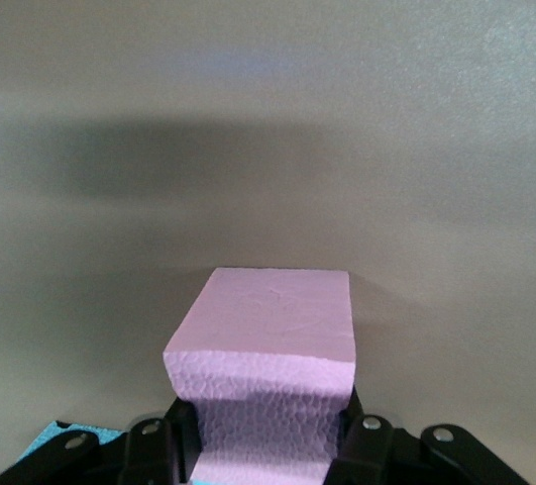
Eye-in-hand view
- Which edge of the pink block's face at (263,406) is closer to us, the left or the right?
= Right.
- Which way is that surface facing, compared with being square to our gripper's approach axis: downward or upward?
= Down.
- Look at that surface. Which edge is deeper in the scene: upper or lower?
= Lower.
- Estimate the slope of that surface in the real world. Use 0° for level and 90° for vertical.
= 2°.
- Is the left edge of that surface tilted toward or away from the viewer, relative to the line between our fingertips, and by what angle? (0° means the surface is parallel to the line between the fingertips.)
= Away by 6°.
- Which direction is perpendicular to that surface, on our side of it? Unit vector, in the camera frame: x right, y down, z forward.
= (-0.16, 0.36, -0.92)
